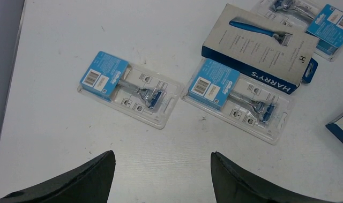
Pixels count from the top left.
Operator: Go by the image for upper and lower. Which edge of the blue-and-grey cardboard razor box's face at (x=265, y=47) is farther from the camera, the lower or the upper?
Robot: The upper edge.
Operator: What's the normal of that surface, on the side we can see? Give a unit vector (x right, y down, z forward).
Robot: (-0.07, -0.38, -0.92)
